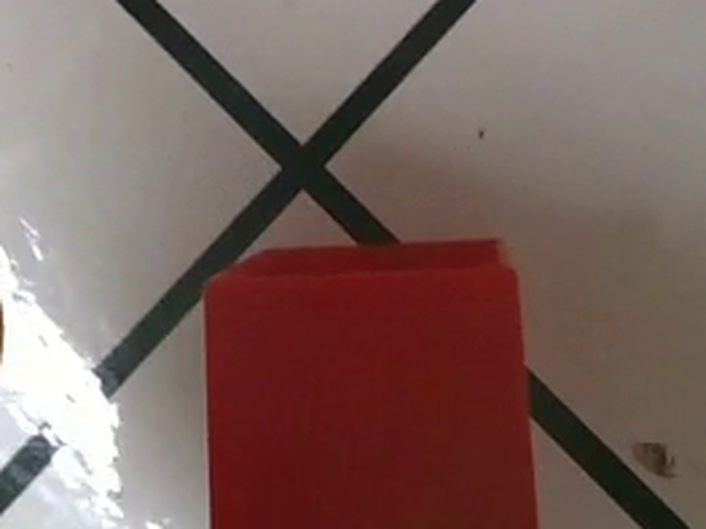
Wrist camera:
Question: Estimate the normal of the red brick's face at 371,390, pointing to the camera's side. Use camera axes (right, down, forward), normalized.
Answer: (-0.11, 0.08, -0.99)

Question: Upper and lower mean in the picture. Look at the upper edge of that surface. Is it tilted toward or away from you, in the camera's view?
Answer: toward me

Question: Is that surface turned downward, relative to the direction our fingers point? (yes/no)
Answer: no

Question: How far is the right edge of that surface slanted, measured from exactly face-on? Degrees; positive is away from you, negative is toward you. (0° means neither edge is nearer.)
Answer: -6

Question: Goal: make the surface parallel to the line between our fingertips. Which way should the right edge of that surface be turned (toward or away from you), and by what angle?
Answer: turn it 6° away from me

